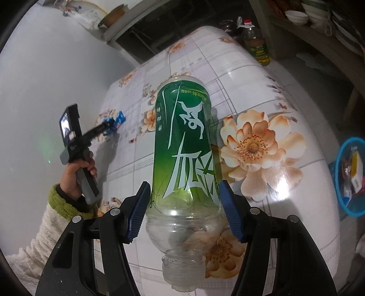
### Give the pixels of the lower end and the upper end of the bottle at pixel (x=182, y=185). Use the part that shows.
(x=184, y=292) and (x=182, y=76)

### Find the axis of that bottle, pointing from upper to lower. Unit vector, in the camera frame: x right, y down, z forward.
[0.00, 0.93, -0.36]

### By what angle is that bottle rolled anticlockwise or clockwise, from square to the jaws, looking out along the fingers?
anticlockwise by 1 degree

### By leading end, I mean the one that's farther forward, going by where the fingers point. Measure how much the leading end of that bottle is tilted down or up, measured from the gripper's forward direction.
up by 55 degrees

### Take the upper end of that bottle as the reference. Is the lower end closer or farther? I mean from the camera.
closer

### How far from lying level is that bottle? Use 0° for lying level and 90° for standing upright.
6 degrees

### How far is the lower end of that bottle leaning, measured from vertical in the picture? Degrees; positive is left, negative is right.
0

